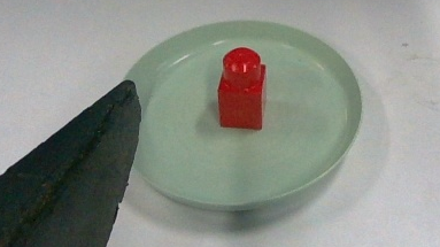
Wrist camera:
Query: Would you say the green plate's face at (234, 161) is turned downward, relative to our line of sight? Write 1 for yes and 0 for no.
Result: 0
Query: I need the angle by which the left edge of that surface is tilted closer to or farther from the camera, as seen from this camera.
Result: 3 degrees farther.
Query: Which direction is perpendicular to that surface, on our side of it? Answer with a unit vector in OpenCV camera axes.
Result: [-0.05, -0.67, -0.74]
